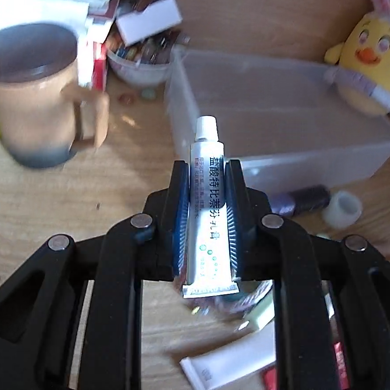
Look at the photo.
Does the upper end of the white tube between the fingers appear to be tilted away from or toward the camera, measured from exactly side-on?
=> Away
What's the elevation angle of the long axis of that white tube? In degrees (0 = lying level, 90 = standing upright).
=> 16 deg
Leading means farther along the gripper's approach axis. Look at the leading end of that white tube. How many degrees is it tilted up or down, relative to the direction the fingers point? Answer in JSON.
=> {"direction": "up", "degrees": 39}
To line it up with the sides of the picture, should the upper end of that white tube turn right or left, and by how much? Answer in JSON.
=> {"turn": "right", "degrees": 1}
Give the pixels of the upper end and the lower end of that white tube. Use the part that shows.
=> x=206, y=115 and x=209, y=298
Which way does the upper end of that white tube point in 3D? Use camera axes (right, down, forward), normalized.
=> x=0.01, y=-0.96, z=0.28
